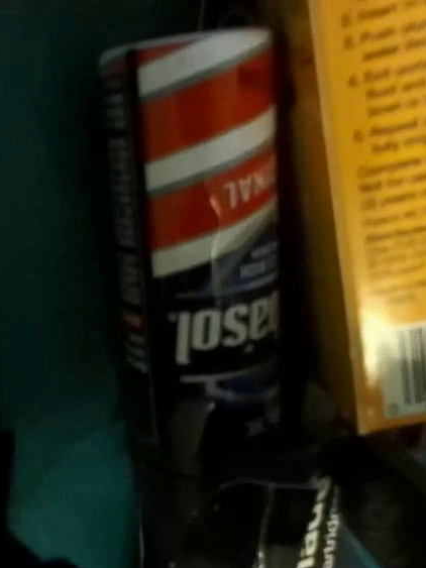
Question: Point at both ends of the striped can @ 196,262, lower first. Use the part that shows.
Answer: 206,472 and 186,35

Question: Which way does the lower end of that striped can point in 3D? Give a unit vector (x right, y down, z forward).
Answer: [0.05, 0.96, 0.26]

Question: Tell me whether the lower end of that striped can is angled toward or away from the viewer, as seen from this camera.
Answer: Away

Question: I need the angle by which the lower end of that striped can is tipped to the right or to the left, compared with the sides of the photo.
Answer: Right by 3°

